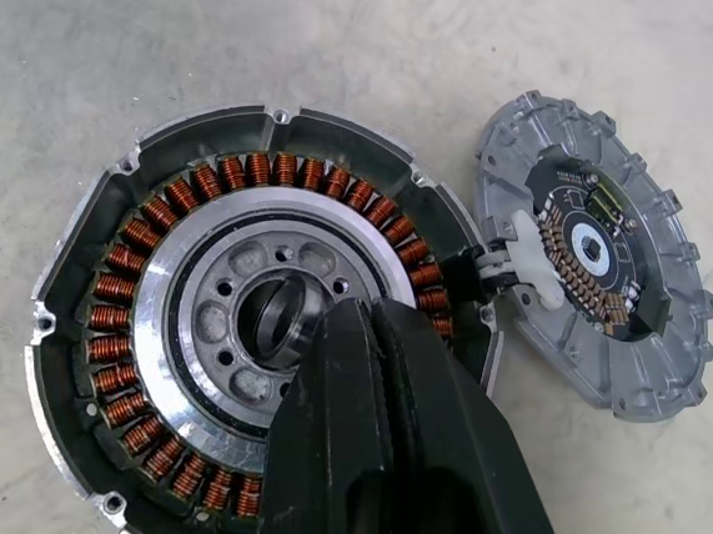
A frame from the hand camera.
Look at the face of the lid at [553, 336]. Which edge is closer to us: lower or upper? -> Lower.
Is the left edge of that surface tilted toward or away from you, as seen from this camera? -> Toward.
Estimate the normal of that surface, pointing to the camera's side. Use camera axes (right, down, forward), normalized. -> [0.51, -0.31, -0.80]
